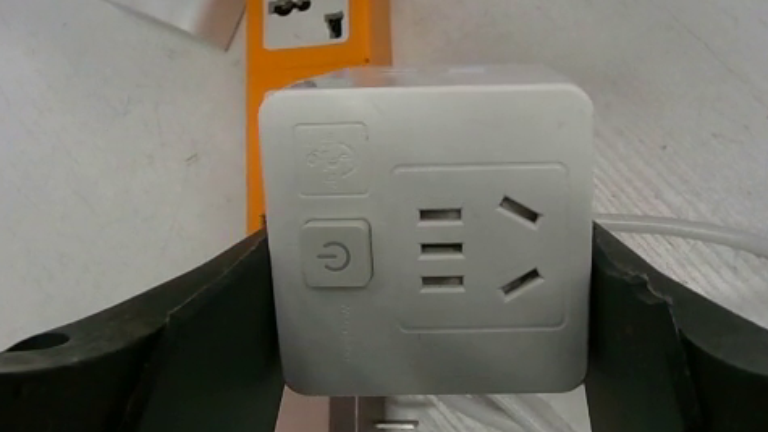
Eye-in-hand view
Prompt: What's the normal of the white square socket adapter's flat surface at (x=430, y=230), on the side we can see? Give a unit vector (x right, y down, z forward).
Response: x=-0.11, y=0.26, z=-0.96

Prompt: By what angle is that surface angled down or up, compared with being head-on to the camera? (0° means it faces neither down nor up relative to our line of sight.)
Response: down by 16°

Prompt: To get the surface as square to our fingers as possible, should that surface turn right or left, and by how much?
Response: turn it left by 1°

